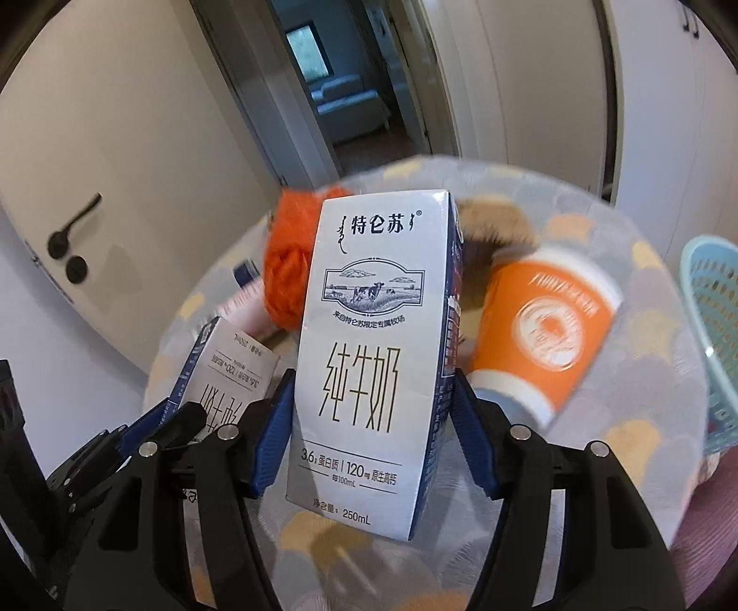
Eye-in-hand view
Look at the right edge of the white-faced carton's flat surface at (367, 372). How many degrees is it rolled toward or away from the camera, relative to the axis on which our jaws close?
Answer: 20° toward
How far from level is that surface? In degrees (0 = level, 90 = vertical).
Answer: 27°
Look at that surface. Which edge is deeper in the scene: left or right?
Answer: Left
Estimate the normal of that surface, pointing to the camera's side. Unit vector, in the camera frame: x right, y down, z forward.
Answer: x=-0.37, y=-0.17, z=-0.91
